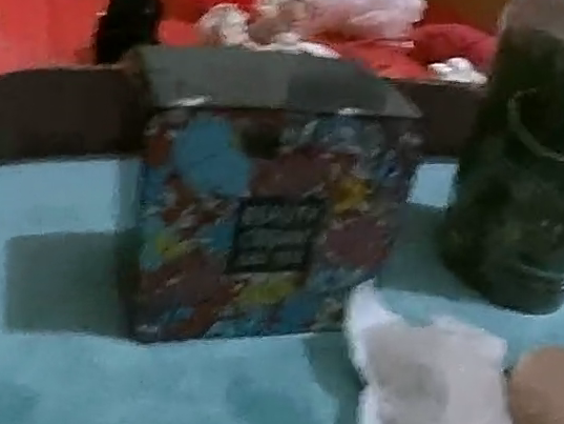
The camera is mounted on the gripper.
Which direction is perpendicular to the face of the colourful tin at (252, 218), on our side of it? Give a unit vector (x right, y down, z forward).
(0.32, 0.54, -0.78)
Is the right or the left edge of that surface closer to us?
Left.
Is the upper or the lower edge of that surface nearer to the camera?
Upper.
